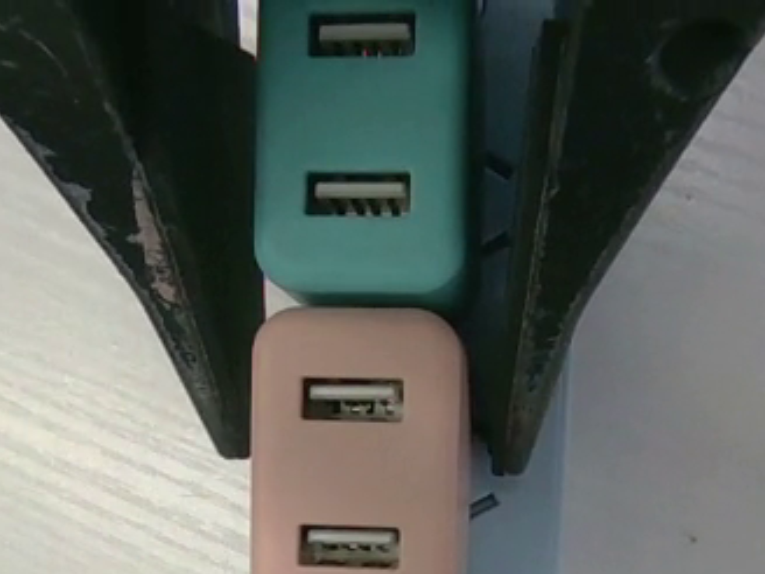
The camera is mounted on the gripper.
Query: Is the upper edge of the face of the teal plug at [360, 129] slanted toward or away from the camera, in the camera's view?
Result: away
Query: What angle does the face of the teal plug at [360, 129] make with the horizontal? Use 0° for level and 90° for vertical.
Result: 3°
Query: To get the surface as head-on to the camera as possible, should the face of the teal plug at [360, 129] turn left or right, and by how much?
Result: turn it 6° right
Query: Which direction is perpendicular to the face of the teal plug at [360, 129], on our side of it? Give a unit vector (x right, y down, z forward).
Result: x=-0.08, y=-0.14, z=-0.99
